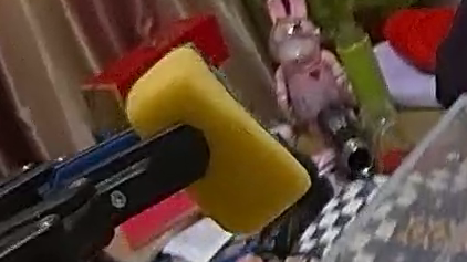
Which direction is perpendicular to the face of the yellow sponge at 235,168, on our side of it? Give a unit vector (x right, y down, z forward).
[0.13, 0.36, -0.92]

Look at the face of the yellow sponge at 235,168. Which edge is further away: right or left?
The right edge.

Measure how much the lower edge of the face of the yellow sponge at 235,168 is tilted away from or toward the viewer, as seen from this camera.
Away from the viewer by 24 degrees.

